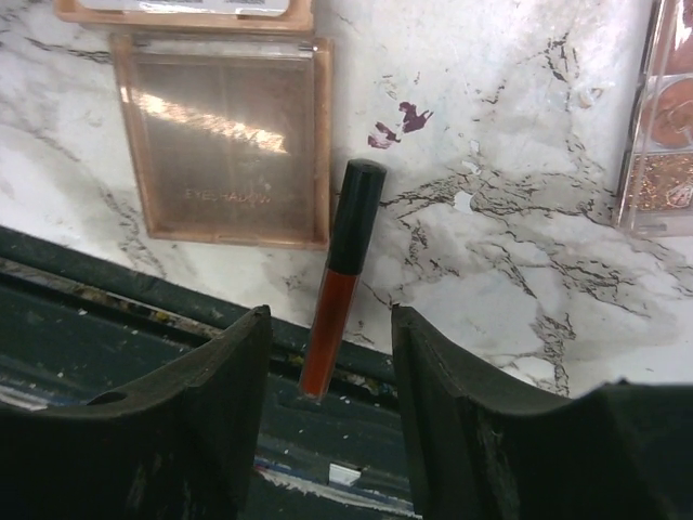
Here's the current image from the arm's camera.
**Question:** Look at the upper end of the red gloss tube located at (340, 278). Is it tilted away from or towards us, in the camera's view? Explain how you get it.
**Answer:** Ends: upper (368, 160); lower (312, 398)
Axis, lower to upper (right, down, forward): x=0.21, y=-0.86, z=-0.47
Result: Towards

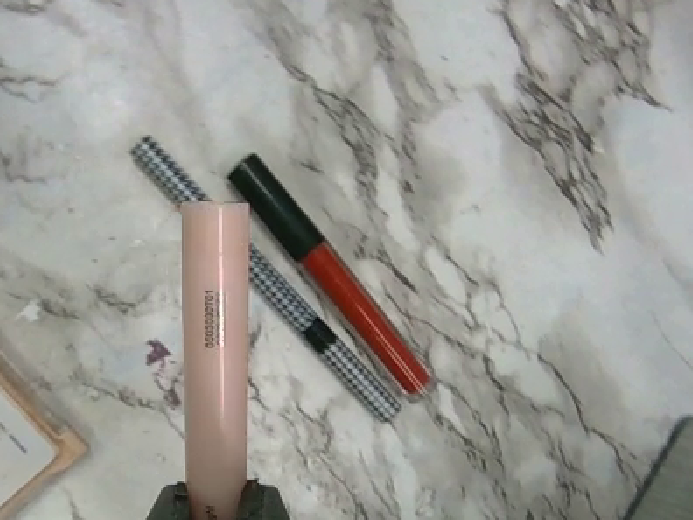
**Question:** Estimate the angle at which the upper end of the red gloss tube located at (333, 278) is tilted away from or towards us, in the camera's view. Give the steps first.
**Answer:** Ends: upper (242, 161); lower (422, 391)
Axis, lower to upper (right, down, forward): x=-0.62, y=-0.78, z=-0.09
Result: 6 degrees towards

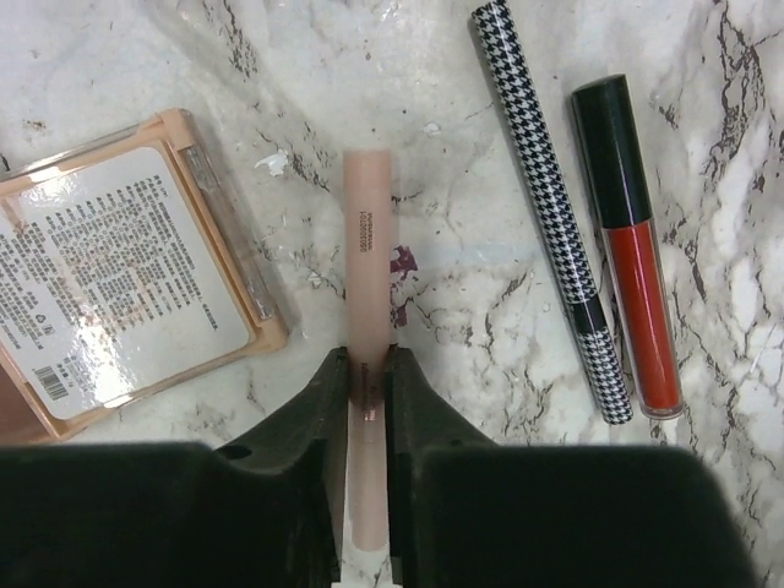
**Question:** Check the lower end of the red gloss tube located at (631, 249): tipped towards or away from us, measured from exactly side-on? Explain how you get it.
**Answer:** Ends: lower (667, 418); upper (594, 82)
Axis, upper to lower (right, down, forward): x=0.34, y=0.90, z=0.27
Result: Away

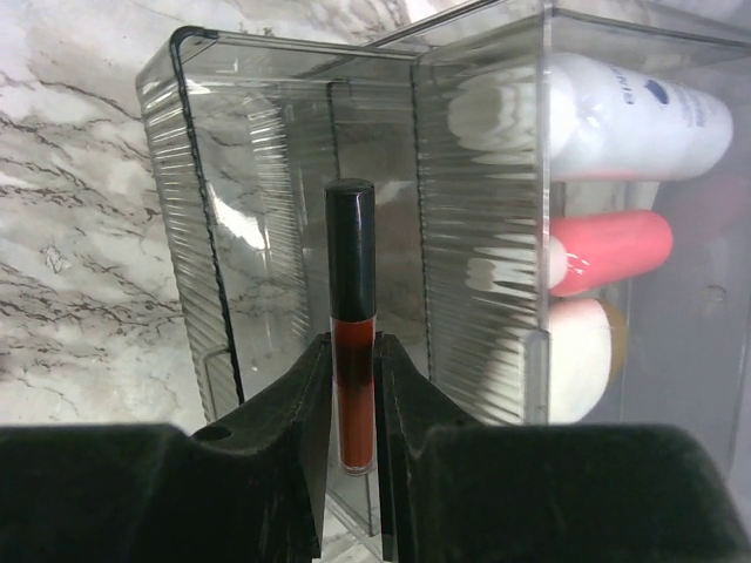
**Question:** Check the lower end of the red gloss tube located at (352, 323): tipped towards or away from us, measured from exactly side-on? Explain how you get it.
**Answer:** Ends: lower (355, 474); upper (349, 179)
Axis, upper to lower (right, down, forward): x=0.00, y=0.94, z=0.33
Result: Away

